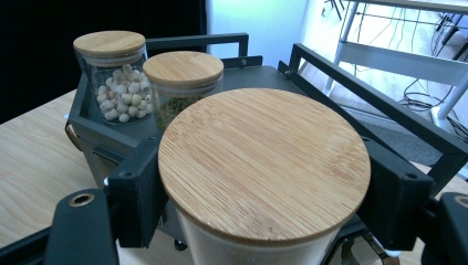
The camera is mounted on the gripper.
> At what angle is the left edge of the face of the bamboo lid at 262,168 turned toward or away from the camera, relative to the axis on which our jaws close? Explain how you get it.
Normal (right, down, forward): x=-0.01, y=-0.73, z=-0.68
Line between the fingertips: x=1.00, y=0.01, z=0.01
Result: away by 1 deg
